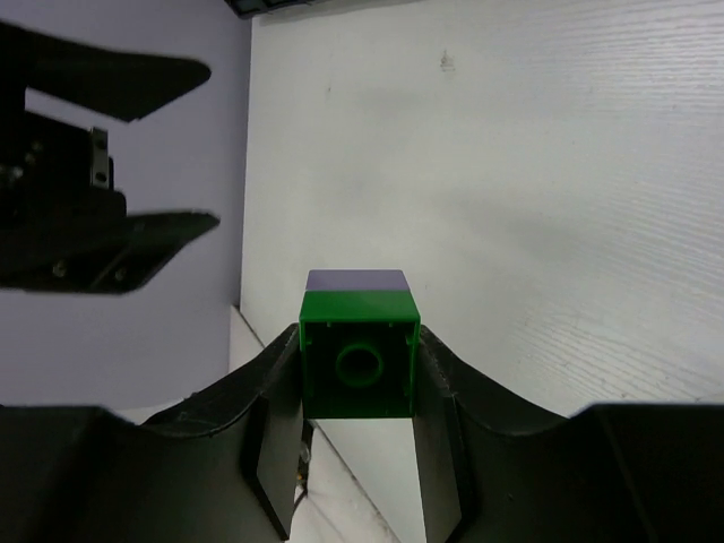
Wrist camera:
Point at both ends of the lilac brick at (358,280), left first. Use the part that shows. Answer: (307,280) and (408,280)
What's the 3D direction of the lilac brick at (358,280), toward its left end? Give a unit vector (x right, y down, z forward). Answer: [-0.99, 0.00, -0.16]
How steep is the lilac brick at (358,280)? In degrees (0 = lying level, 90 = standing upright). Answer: 68 degrees.
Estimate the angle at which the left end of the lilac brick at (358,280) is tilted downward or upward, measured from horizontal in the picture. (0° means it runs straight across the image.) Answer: 0 degrees.
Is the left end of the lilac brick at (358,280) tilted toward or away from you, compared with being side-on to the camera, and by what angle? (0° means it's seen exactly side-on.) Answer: Toward me by 9 degrees.
